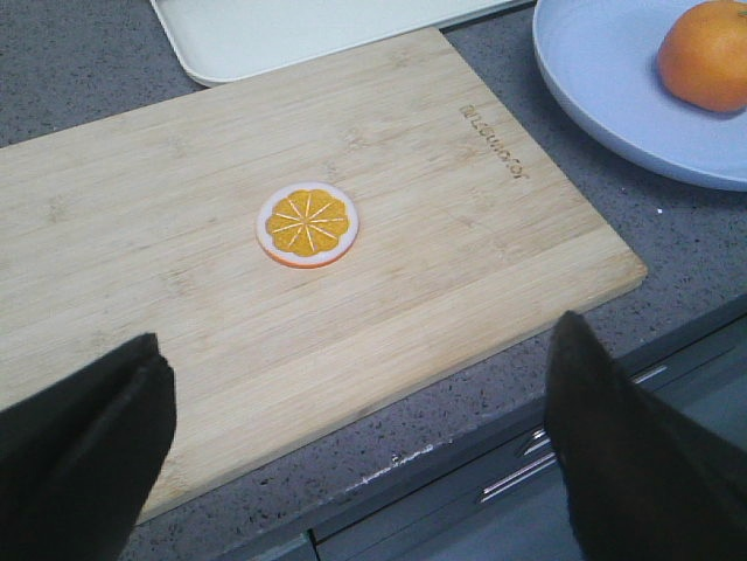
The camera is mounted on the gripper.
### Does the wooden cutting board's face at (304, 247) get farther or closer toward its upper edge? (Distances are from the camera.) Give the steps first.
Normal (right, down, forward): (0.03, -0.51, -0.86)
Result: farther

